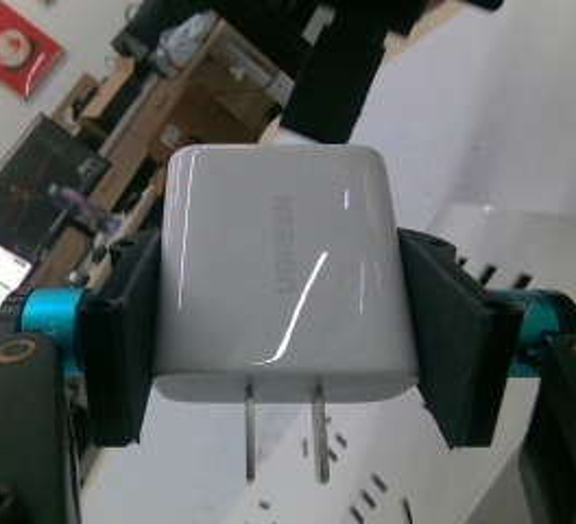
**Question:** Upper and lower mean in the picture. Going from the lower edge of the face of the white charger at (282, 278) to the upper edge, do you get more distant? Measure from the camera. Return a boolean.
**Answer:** True

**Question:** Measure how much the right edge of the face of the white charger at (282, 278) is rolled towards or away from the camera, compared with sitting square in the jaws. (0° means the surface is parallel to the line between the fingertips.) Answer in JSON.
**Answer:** {"direction": "towards", "degrees": 1}

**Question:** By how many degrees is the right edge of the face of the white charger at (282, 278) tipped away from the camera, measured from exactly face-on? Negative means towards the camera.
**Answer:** 4

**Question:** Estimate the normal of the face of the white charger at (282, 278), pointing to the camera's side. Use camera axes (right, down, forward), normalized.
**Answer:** [0.08, -0.39, -0.92]

